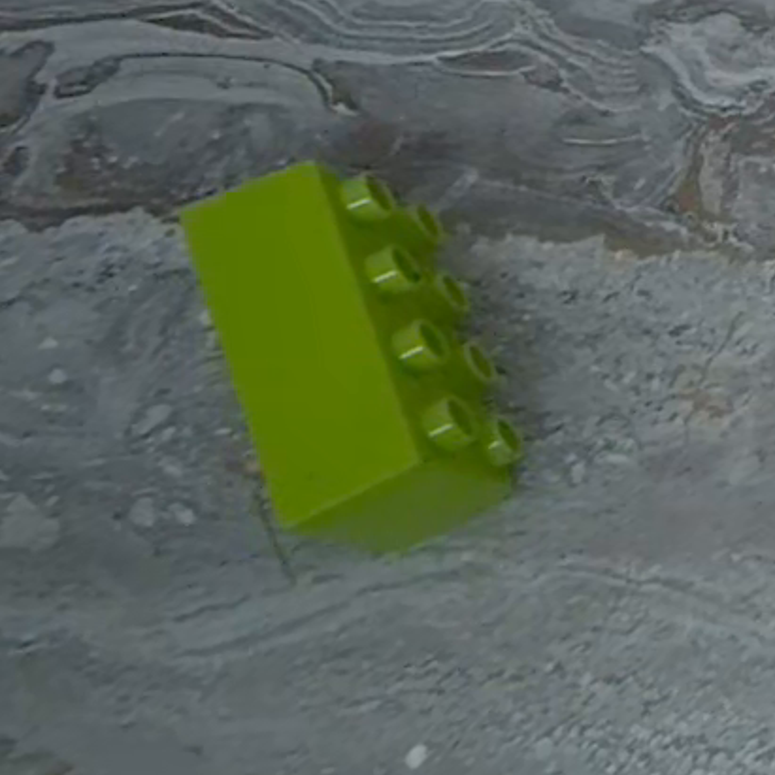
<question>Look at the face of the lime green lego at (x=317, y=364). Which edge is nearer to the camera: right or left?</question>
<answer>Right.</answer>
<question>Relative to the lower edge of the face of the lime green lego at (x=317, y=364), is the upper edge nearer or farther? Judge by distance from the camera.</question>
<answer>Farther.</answer>
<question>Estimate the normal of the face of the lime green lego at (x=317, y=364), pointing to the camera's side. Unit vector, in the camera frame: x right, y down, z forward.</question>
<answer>x=-0.51, y=-0.25, z=-0.83</answer>
